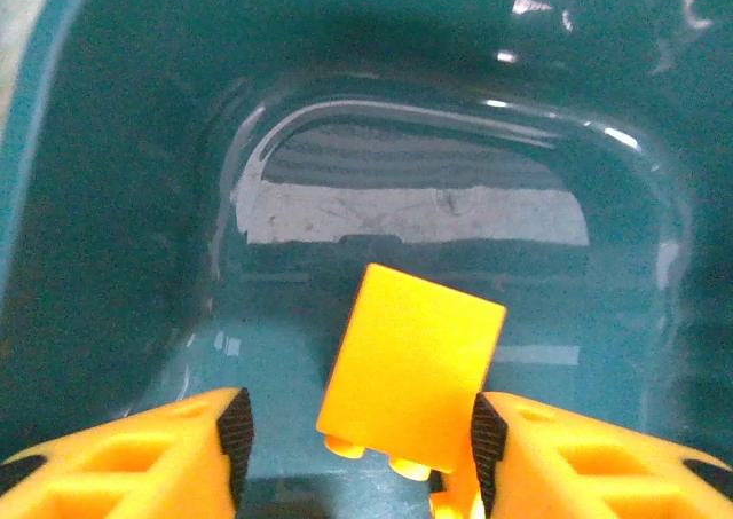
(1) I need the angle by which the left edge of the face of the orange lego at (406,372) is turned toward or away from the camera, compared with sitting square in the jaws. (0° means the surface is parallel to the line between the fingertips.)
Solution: 1° toward
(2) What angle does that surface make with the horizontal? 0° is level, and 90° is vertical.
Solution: 2°
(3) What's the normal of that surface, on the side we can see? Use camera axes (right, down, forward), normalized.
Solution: x=0.03, y=-0.04, z=-1.00
